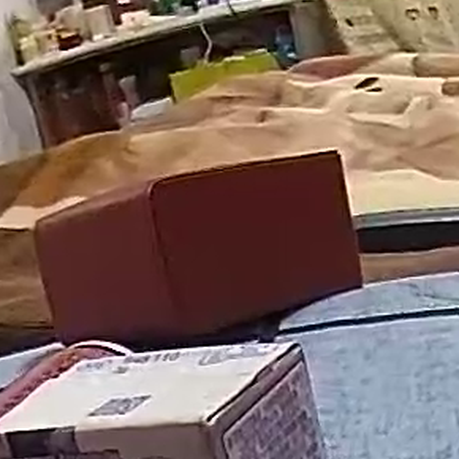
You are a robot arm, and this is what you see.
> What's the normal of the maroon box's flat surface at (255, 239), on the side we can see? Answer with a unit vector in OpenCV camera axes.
x=0.60, y=-0.09, z=-0.80
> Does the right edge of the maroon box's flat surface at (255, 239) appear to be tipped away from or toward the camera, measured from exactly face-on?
away
